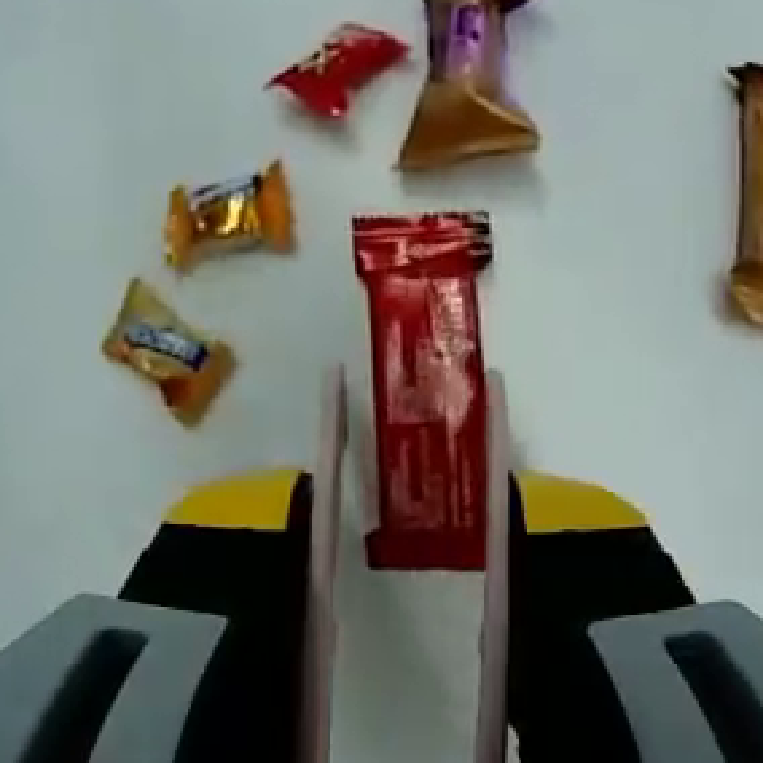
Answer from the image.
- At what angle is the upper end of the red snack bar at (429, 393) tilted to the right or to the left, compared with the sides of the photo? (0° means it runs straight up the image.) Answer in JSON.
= {"direction": "left", "degrees": 2}
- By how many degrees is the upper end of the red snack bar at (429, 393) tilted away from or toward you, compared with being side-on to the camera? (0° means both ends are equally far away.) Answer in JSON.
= {"direction": "away", "degrees": 3}
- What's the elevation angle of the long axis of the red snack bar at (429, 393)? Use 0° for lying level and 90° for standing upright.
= 2°
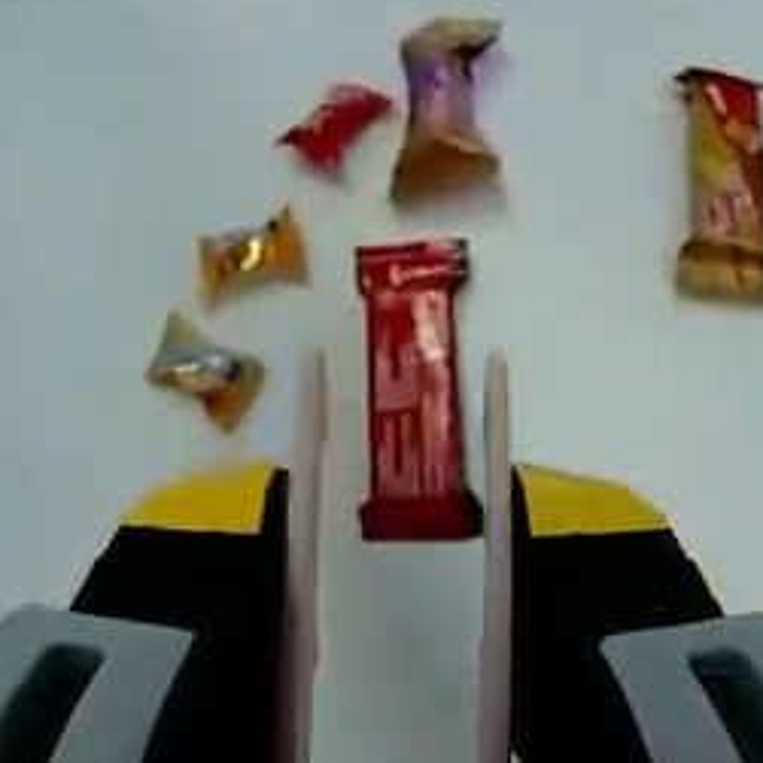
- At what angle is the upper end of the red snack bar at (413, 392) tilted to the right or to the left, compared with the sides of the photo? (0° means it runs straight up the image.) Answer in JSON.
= {"direction": "left", "degrees": 3}
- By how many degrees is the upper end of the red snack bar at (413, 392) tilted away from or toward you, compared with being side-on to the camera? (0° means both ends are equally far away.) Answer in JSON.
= {"direction": "away", "degrees": 14}
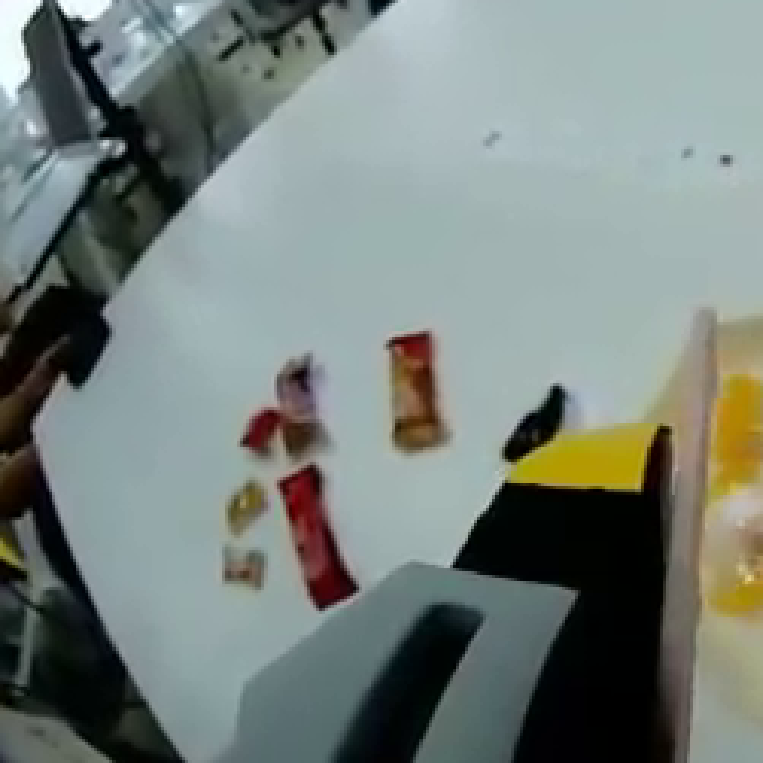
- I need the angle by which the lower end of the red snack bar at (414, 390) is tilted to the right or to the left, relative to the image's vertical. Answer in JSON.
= {"direction": "right", "degrees": 5}
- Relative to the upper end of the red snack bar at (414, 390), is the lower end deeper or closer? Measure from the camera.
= closer
